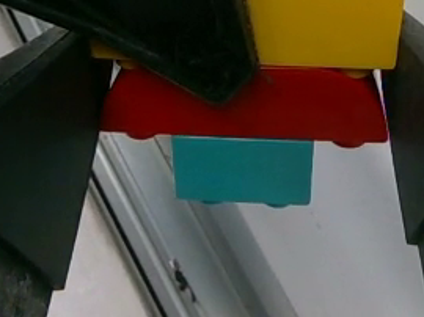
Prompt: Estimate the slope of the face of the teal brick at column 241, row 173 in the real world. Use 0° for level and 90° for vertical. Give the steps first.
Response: Normal (right, down, forward): (-0.11, 0.67, -0.73)
Up: (-0.16, 0.11, -0.98)
Result: 36°.

